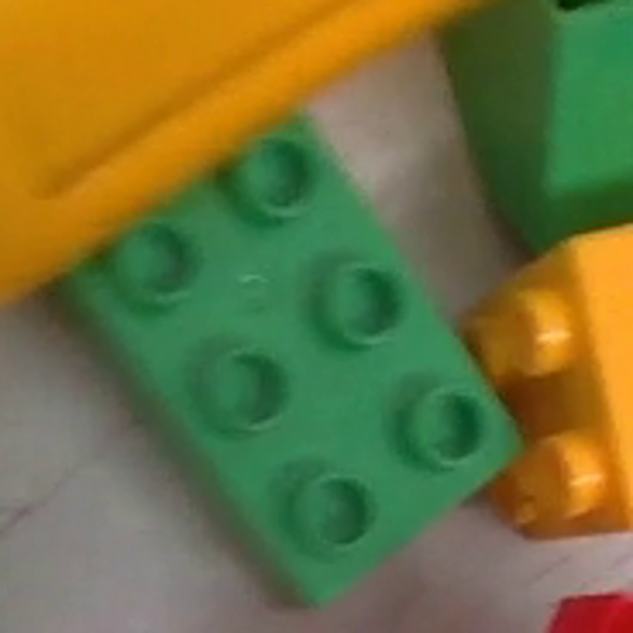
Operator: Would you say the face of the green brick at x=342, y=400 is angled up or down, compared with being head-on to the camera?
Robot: Up.
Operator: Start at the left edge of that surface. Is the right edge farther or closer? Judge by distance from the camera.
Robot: Farther.
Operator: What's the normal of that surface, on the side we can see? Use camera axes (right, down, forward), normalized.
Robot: [0.23, -0.22, -0.95]
